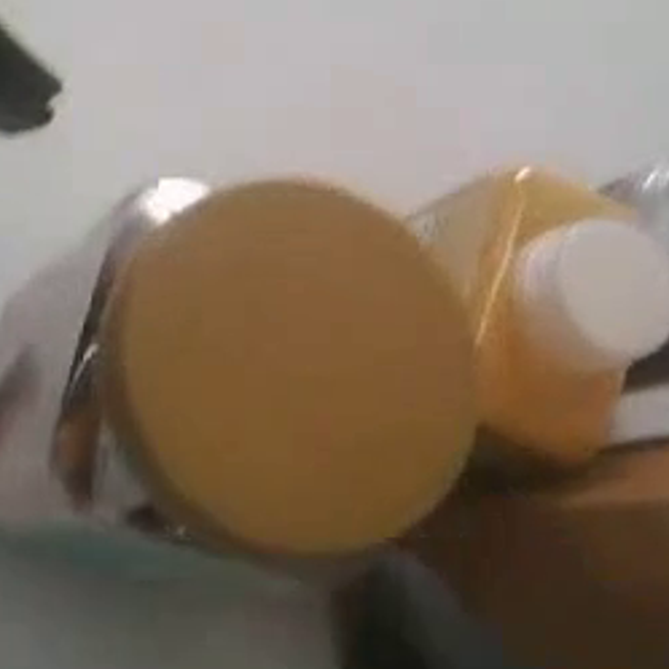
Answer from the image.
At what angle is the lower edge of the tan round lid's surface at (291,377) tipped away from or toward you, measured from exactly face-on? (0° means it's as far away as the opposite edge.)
14° toward
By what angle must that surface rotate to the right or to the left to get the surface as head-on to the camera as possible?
turn it 24° left
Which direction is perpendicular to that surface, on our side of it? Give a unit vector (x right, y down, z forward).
(0.42, -0.25, -0.87)
